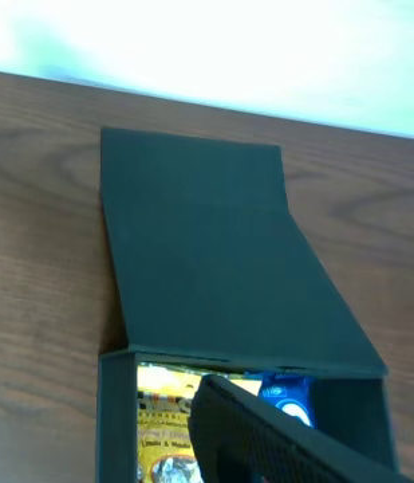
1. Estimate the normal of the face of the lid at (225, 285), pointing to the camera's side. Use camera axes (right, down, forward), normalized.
(0.40, -0.68, -0.62)
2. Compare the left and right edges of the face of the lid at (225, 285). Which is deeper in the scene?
Right
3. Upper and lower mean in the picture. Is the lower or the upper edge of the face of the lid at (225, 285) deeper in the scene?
Upper
